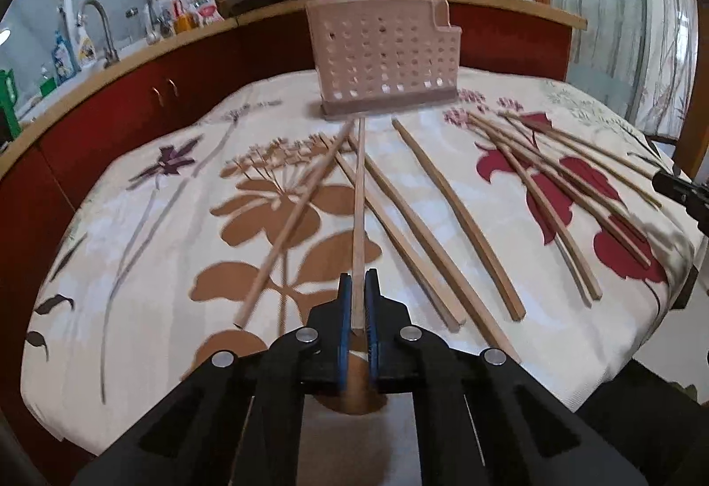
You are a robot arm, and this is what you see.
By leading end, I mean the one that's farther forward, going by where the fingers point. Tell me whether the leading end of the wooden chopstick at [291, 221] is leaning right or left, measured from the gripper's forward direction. Right.
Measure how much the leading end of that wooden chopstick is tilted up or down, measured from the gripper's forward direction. Up by 30 degrees.
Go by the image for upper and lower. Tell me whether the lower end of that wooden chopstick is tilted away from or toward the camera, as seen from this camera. Toward the camera.
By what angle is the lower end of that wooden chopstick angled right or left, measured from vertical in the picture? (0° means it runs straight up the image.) Left by 29 degrees.
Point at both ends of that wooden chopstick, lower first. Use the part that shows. [237, 326] and [352, 120]
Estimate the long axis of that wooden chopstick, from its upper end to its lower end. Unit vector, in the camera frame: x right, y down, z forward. [-0.26, 0.76, -0.60]
